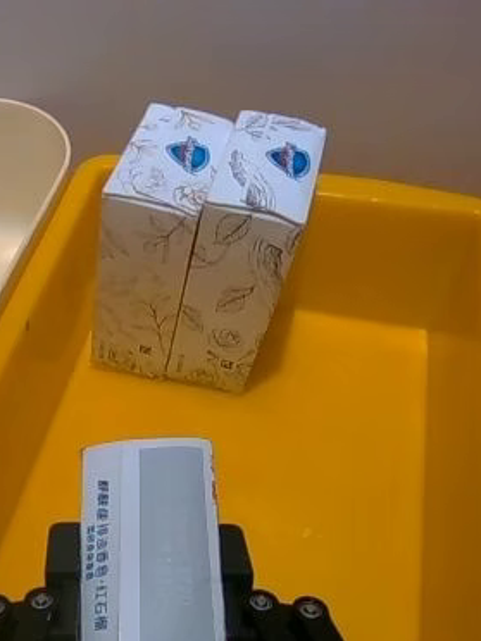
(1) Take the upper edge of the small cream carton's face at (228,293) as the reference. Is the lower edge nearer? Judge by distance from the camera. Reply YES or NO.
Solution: NO
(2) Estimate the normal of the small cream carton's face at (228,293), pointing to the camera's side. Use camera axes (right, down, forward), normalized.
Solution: [-0.17, 0.69, -0.70]
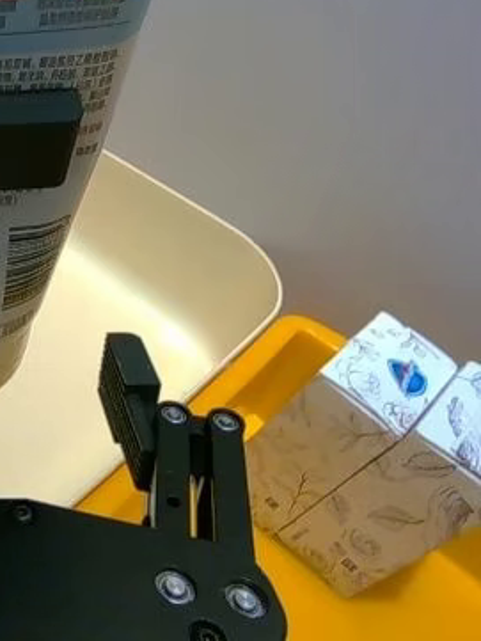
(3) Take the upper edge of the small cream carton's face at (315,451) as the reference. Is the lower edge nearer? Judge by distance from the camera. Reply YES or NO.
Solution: NO
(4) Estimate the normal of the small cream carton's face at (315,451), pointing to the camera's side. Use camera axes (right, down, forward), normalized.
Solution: [-0.47, 0.46, -0.76]
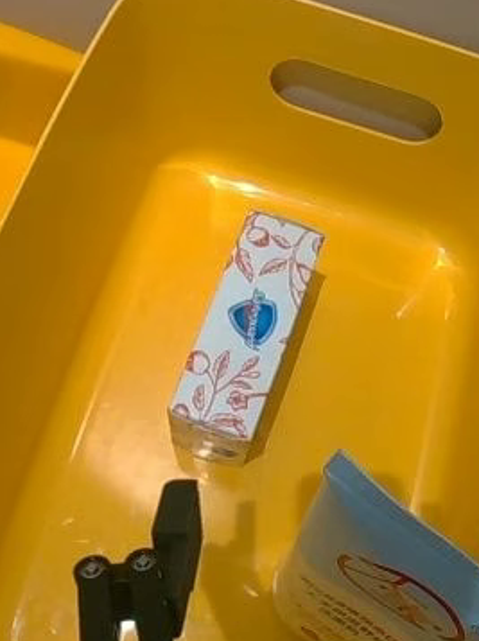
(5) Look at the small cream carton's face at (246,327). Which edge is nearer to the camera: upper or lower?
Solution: Lower.
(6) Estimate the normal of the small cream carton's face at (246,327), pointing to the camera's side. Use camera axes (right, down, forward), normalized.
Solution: [0.02, -0.36, -0.93]
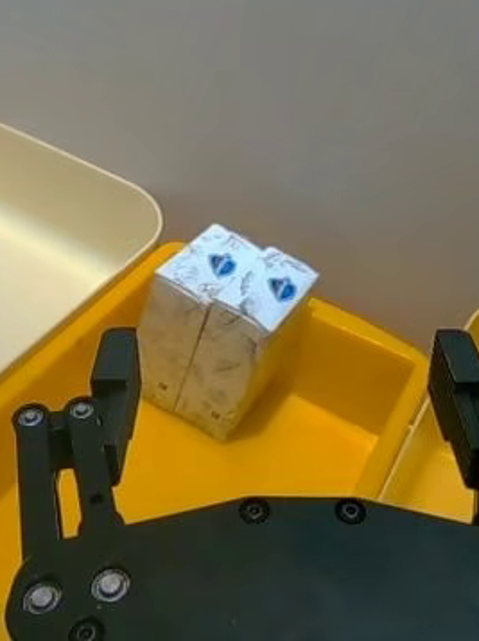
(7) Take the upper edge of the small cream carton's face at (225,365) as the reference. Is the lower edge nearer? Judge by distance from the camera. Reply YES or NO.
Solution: NO
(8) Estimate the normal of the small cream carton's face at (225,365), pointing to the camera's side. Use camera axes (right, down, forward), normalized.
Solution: [-0.46, 0.54, -0.70]
